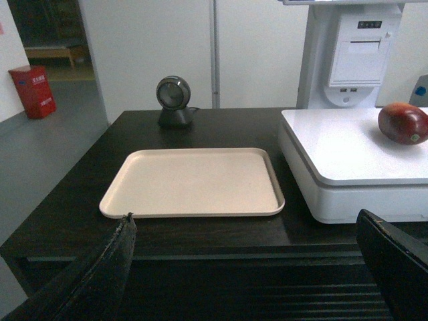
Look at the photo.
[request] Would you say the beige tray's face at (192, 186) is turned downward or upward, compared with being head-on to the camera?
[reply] up
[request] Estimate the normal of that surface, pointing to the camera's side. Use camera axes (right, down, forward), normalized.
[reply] x=-0.04, y=-0.87, z=-0.49
